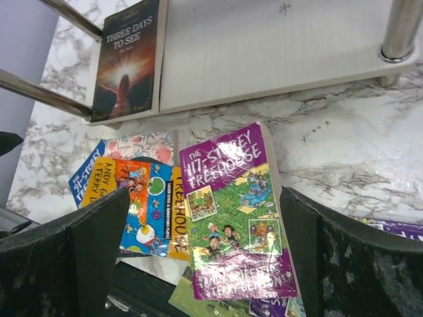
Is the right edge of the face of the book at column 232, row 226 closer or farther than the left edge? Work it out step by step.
Normal (right, down, forward): [-0.52, -0.19, -0.83]
Result: closer
